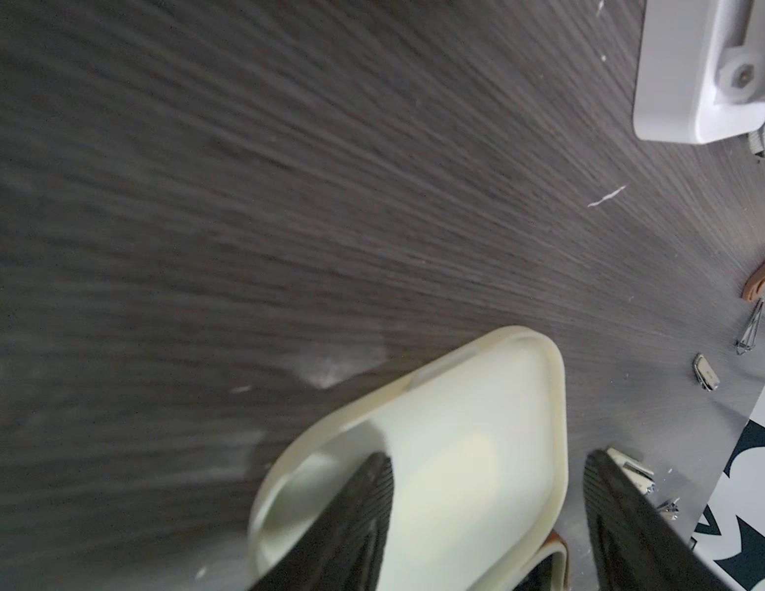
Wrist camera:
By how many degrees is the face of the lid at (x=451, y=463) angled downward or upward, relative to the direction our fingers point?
up by 6 degrees
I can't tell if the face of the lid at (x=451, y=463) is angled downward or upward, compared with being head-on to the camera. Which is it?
down
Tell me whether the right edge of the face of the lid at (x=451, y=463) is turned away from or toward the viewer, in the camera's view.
away
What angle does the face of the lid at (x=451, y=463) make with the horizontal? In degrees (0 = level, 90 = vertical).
3 degrees
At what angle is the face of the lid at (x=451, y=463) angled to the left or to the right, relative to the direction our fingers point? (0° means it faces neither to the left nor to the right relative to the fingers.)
right by 36 degrees
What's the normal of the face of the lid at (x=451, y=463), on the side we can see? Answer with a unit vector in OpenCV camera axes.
x=0.34, y=0.30, z=-0.89
